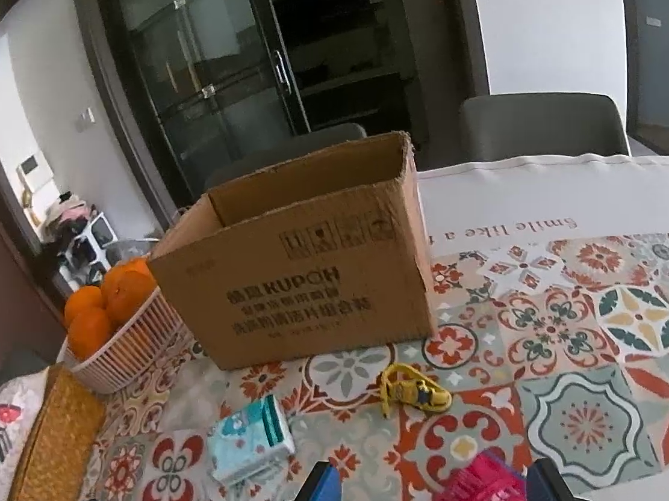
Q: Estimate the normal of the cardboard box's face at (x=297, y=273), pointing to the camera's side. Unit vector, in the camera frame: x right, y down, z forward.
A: [-0.15, 0.54, -0.82]
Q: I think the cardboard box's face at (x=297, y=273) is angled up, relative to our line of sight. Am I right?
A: nope
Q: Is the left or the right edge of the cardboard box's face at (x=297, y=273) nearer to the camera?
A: right
